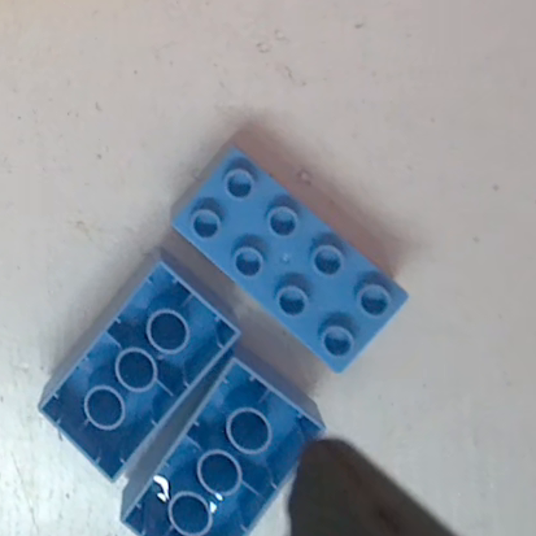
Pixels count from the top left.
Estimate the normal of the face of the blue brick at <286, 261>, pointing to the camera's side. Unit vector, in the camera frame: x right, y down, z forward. (0.09, 0.23, -0.97)
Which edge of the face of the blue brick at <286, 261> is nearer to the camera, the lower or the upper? Upper.
